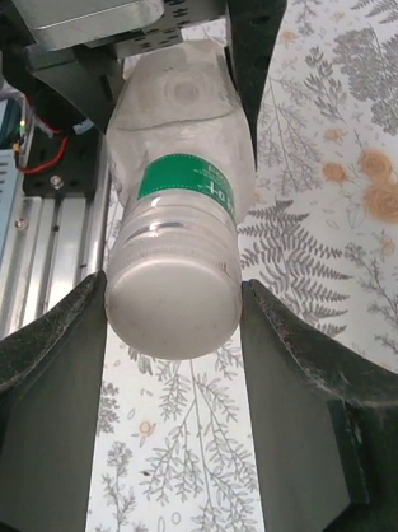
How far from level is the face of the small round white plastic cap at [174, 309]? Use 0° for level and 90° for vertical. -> 60 deg
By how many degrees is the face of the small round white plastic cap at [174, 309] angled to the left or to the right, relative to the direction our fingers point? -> 0 deg
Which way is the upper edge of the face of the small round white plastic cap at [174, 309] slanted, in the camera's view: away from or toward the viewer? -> toward
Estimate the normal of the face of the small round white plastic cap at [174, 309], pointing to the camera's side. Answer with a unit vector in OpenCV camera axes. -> [0.02, 0.58, -0.82]
